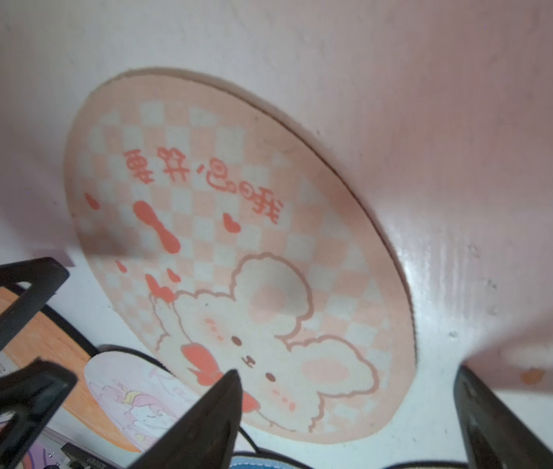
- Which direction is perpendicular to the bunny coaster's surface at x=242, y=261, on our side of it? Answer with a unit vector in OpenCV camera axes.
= [-0.54, 0.43, -0.72]
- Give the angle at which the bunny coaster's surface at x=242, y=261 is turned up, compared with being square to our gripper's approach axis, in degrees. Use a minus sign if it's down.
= -1
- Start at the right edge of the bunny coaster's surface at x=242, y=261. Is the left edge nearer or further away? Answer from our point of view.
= Further away
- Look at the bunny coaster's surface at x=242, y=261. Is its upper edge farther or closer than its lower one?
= Closer
